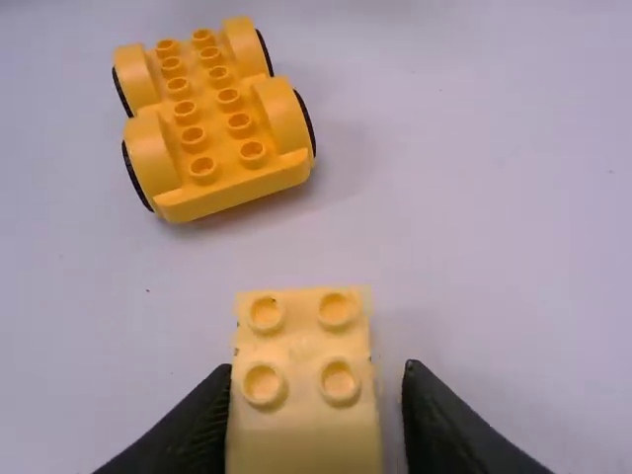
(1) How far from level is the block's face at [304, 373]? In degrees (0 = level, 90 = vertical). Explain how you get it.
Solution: Normal (right, down, forward): [-0.02, -0.55, -0.84]
Up: [-0.08, -0.57, -0.81]
Result: 4°
